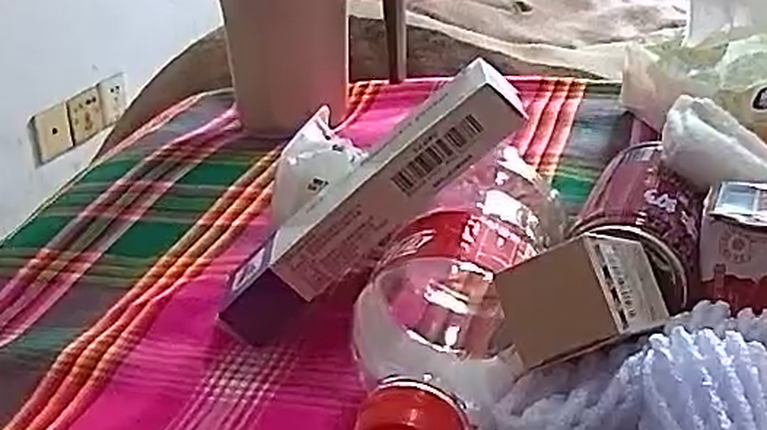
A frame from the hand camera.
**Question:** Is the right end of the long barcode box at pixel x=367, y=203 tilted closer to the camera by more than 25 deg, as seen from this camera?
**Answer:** No.

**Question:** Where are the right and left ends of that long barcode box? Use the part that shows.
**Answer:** x=509, y=84 and x=231, y=328

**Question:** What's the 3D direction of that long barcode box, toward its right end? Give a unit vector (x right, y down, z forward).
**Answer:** (0.73, -0.63, -0.26)

